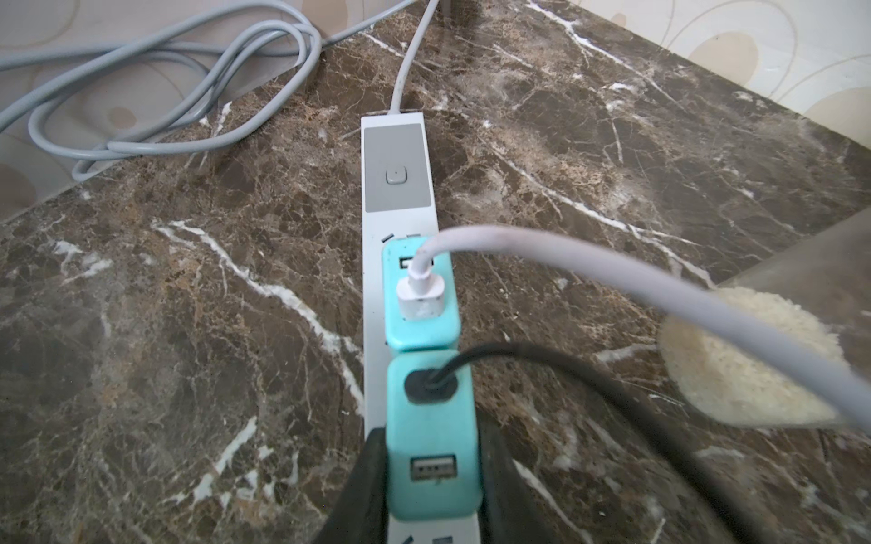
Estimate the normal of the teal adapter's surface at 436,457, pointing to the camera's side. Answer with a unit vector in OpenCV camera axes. [0.00, -0.28, -0.96]
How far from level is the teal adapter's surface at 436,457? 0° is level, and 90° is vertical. 10°
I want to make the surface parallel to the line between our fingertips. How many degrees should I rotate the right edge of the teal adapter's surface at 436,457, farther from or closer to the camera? 0°
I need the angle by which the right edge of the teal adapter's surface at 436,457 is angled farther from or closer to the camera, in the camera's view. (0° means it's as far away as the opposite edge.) 0°
